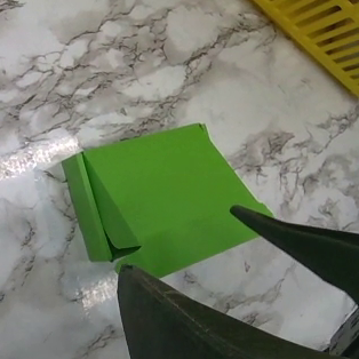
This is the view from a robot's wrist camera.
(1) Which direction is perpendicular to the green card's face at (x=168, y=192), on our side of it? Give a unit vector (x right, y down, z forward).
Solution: (0.46, -0.56, -0.69)
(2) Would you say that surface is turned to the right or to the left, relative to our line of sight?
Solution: Right
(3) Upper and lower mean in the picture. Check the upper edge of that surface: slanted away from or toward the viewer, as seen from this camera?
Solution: Away
